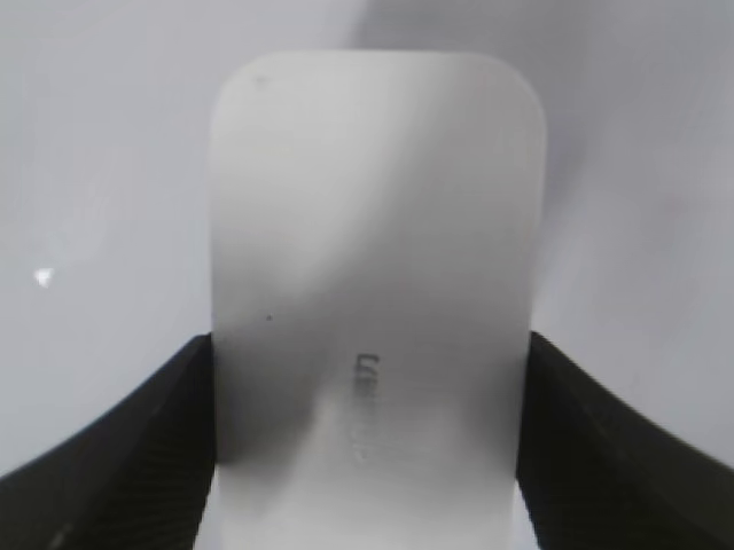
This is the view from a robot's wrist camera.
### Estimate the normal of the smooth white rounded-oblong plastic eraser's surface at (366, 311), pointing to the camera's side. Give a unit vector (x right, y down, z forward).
x=-0.04, y=0.18, z=-0.98

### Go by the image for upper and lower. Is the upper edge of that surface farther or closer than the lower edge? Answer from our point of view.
closer

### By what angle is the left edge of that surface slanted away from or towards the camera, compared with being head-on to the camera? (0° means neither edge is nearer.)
2 degrees away from the camera

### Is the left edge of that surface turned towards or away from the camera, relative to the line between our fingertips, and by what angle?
4 degrees away from the camera

